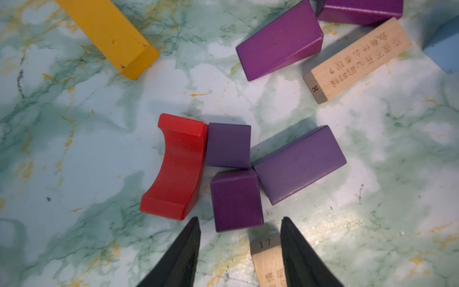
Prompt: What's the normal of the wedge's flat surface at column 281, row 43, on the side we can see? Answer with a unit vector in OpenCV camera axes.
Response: [-0.33, 0.18, -0.93]

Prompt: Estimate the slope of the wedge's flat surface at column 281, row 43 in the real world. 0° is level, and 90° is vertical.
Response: 20°

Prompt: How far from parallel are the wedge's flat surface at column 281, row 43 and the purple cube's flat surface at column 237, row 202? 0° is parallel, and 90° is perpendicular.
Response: 22°

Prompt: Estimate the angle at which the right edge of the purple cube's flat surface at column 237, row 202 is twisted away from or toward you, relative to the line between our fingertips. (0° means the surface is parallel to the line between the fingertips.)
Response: 2° away from me

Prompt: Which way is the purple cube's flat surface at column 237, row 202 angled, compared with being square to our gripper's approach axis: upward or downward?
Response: upward

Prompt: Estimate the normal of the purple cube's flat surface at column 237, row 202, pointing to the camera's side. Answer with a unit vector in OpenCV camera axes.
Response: [-0.02, -0.01, -1.00]

